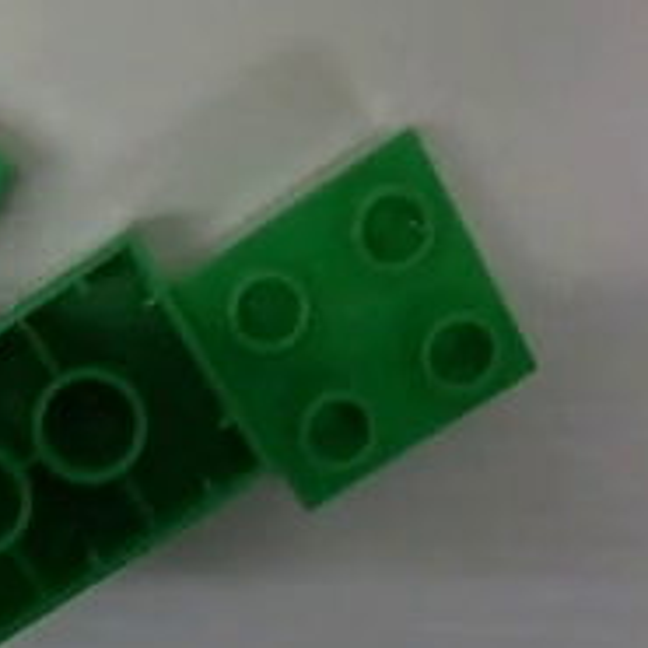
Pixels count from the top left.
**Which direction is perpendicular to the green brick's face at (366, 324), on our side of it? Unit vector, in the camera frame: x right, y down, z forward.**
x=0.17, y=0.09, z=-0.98

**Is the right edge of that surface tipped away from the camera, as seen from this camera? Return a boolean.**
true

